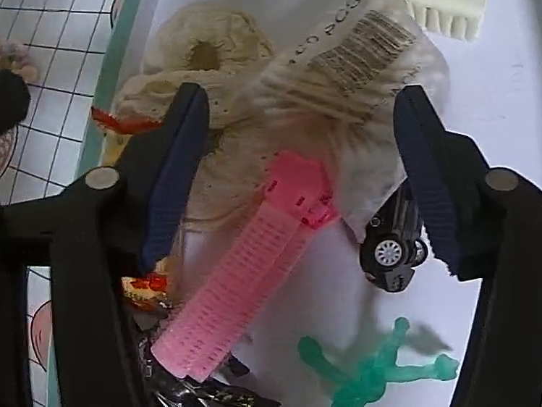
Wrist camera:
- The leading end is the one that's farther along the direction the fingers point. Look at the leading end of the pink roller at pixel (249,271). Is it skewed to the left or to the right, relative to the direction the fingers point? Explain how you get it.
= Ends: upper (324,163); lower (169,372)
Axis, lower to upper (right, down, forward): [0.56, -0.83, 0.01]
Fingers: [0.05, -0.70, 0.72]
Result: right
